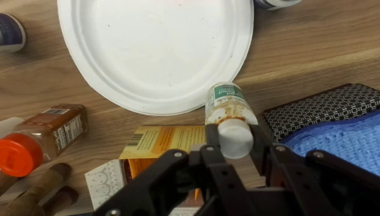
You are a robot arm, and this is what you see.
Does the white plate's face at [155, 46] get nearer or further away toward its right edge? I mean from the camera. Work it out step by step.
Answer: Normal (right, down, forward): (-0.09, 0.35, -0.93)
Result: nearer
